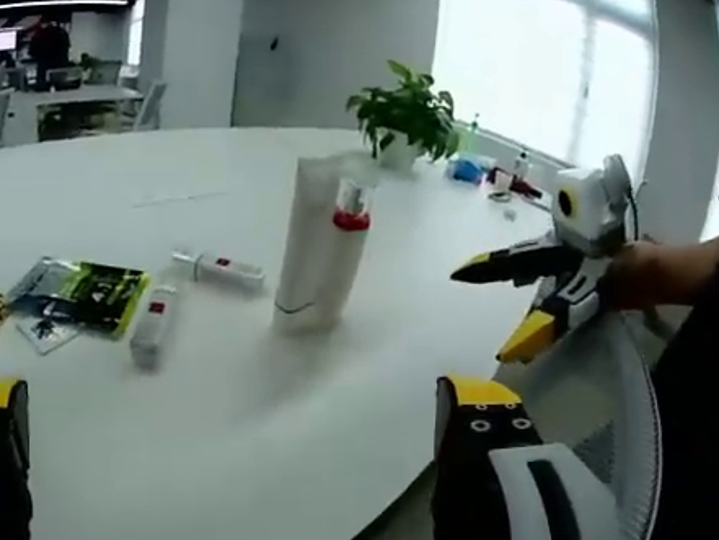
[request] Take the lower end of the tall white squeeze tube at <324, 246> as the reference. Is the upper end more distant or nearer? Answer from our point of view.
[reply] Nearer.
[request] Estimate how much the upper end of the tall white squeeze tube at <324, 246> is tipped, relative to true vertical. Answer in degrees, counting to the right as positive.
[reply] -5
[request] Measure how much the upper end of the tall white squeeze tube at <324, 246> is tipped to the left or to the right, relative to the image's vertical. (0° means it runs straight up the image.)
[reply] 8° right.
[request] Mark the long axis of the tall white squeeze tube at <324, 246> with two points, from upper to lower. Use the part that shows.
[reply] <335, 156> and <309, 336>
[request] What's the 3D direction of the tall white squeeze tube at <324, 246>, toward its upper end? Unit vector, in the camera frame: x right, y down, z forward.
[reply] (0.18, -0.85, -0.50)
